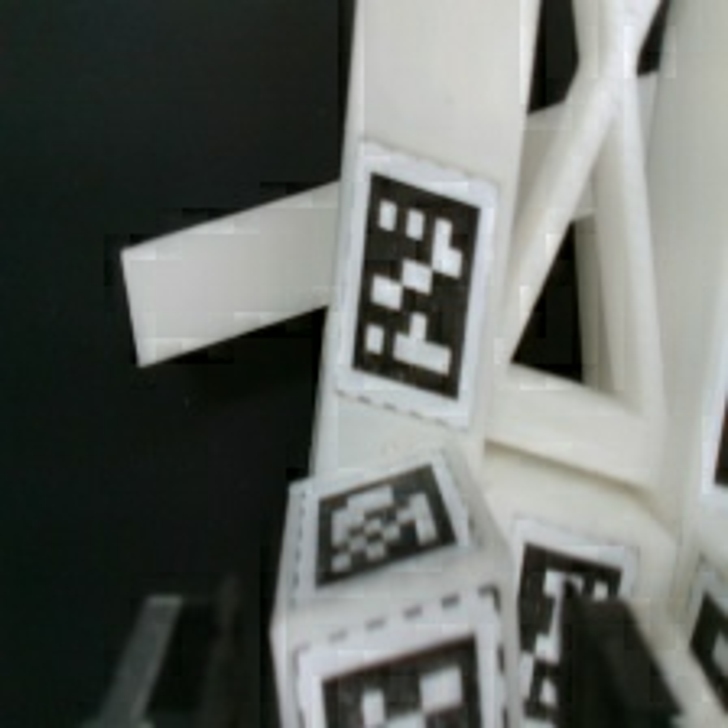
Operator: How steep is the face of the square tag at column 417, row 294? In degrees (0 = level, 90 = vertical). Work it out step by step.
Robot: Normal (right, down, forward): (0.02, 0.19, -0.98)
Up: (0.06, 0.20, -0.98)
Result: 3 degrees
